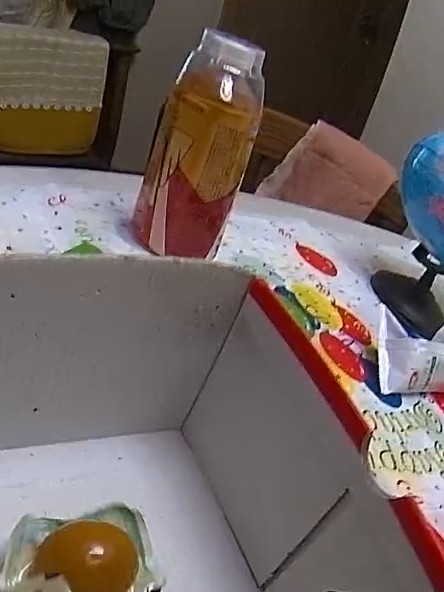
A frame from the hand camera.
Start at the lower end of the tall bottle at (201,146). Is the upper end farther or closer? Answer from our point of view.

Closer

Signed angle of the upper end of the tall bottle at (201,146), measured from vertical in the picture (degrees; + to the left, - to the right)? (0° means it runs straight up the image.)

-17

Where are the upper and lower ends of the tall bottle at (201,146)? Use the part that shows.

(232,35) and (164,257)

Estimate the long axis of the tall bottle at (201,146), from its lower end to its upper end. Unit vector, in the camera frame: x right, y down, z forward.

x=0.40, y=-0.85, z=-0.36

